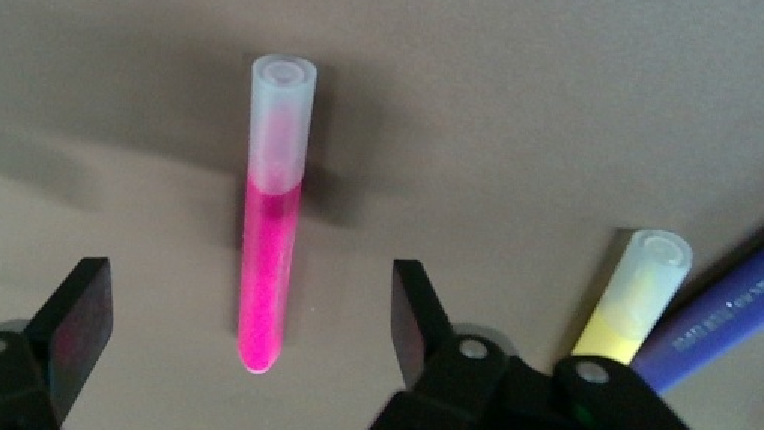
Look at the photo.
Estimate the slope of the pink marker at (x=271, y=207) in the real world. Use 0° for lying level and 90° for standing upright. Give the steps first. Ends: lower (x=255, y=373); upper (x=286, y=56)
Axis, upper to lower (right, down, forward): (-0.18, 0.69, 0.70)
Up: (0.02, 0.74, -0.67)
Result: 2°
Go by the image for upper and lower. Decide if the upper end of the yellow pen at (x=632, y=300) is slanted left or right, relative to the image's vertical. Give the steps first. Ends: upper (x=670, y=231); lower (x=595, y=368)
Result: Right
